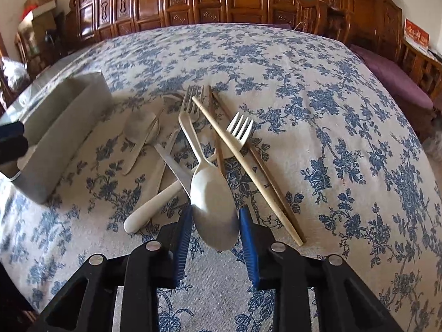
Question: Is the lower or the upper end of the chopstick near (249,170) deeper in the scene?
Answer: upper

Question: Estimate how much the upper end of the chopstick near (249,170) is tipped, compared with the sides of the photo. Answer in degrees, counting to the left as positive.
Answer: 36

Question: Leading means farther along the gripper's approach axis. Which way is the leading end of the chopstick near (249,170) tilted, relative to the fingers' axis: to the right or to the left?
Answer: left

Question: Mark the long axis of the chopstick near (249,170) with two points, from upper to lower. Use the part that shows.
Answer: (193,96) and (301,245)

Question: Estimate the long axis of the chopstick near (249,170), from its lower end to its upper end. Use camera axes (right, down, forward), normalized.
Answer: x=-0.48, y=-0.74, z=0.48

